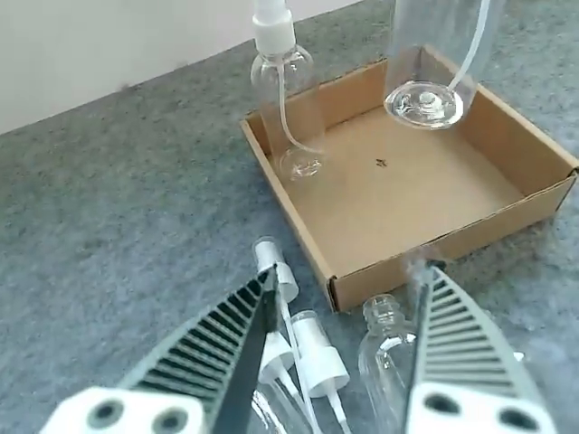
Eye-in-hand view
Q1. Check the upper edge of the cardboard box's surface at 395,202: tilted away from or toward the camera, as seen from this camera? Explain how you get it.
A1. Normal (right, down, forward): [-0.19, -0.58, -0.79]
Result: away from the camera

